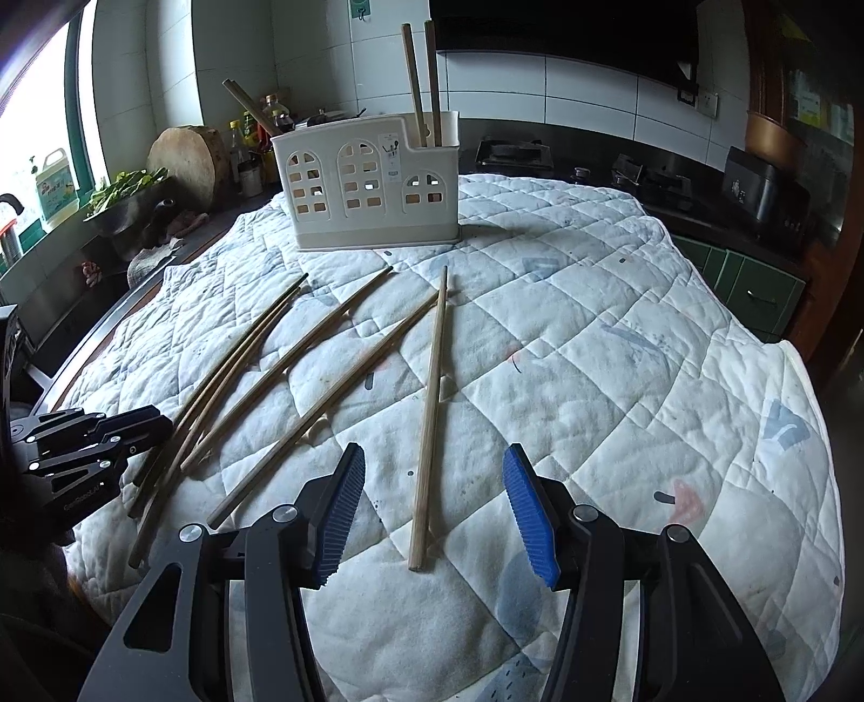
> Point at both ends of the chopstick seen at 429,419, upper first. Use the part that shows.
444,266 and 414,571
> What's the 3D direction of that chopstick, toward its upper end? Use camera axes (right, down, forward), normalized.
x=0.08, y=-0.68, z=0.73
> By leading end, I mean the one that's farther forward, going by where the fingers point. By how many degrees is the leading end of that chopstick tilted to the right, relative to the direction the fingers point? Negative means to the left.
5
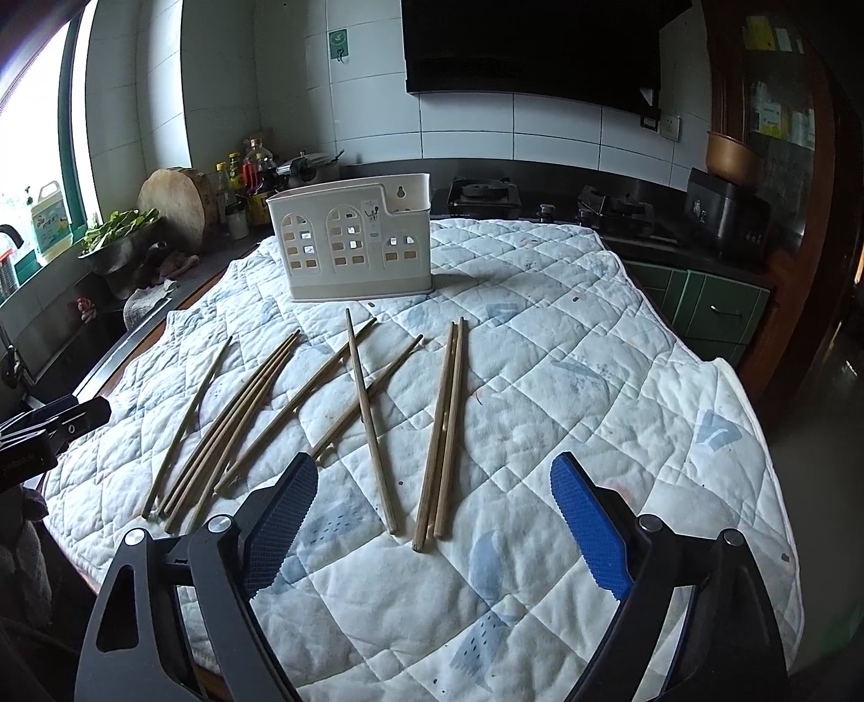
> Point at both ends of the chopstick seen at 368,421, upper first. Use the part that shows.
347,308 and 394,533
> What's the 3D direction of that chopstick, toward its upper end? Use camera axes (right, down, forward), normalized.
x=-0.28, y=-0.62, z=0.73
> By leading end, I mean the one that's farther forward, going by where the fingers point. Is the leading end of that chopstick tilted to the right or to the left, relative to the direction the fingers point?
to the left
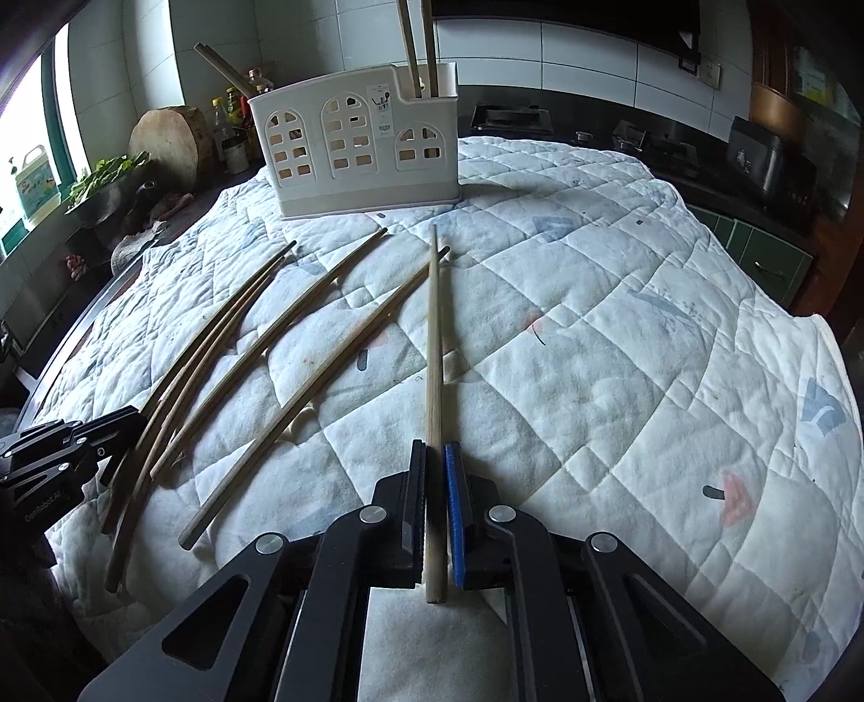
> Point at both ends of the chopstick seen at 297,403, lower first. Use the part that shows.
182,547 and 429,267
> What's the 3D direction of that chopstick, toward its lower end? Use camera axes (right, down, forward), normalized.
x=-0.50, y=0.65, z=-0.57
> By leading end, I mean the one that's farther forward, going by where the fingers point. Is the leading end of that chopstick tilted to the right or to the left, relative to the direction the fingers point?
to the right
